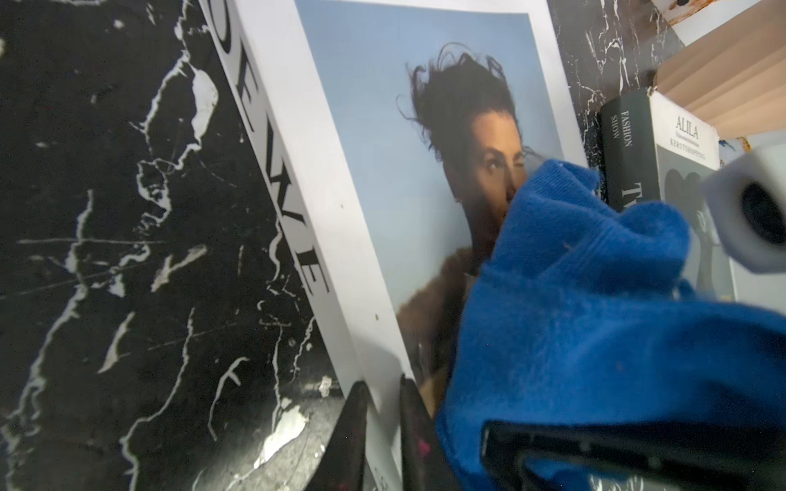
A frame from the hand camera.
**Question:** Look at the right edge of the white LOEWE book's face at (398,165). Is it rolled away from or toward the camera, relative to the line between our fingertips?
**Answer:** Away

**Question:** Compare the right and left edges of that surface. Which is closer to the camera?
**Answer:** Left

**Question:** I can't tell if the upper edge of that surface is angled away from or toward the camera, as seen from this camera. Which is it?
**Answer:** Away

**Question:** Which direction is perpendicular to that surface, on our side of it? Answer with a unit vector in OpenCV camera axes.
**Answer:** [0.53, -0.08, -0.84]

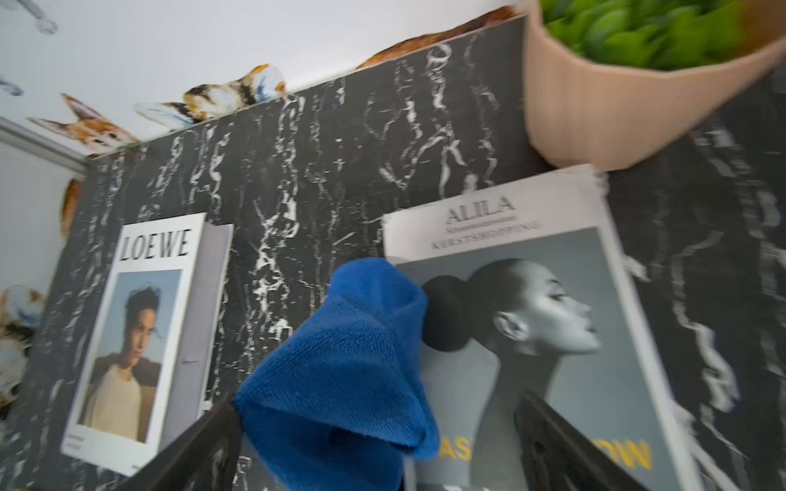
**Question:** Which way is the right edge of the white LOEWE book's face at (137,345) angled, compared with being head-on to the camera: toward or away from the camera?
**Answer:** Toward

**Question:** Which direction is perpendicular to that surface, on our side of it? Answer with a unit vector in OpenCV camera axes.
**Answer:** [-0.30, -0.27, -0.91]

